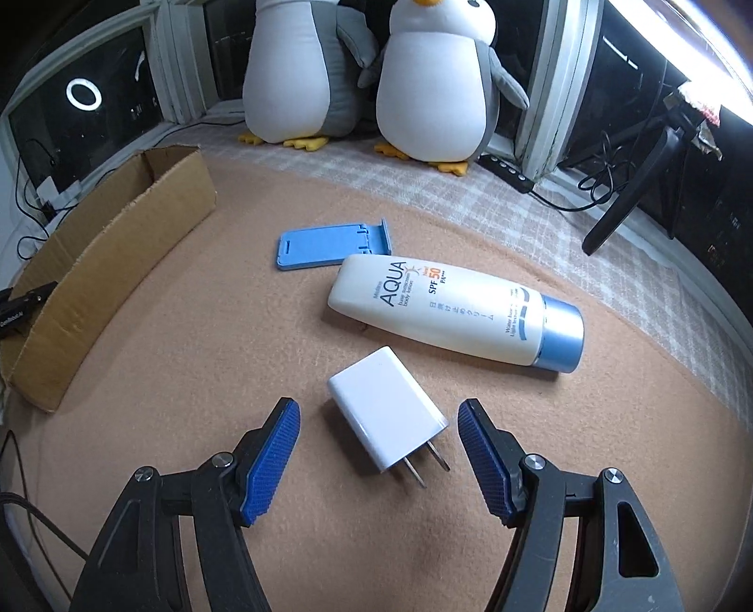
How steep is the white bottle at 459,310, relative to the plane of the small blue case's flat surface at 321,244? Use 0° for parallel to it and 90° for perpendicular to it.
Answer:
2 degrees
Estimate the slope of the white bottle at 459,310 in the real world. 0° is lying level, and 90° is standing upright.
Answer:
1 degree
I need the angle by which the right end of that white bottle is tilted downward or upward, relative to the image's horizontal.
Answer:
down by 15 degrees
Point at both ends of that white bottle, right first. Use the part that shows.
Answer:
583,346 and 333,278
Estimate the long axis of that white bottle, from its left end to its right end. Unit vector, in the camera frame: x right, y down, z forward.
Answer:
x=0.95, y=0.24, z=-0.19
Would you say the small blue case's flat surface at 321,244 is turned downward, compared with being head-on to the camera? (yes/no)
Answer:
no
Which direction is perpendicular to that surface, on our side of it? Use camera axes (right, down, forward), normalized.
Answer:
x=0.02, y=-0.56, z=-0.83
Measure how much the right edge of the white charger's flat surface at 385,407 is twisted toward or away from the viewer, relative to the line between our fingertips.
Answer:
toward by 2 degrees
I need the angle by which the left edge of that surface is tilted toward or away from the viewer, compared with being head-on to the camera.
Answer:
0 degrees
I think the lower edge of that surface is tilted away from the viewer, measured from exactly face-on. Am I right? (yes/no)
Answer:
no
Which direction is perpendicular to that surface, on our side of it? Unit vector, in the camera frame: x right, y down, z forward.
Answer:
x=-0.03, y=-0.59, z=-0.81
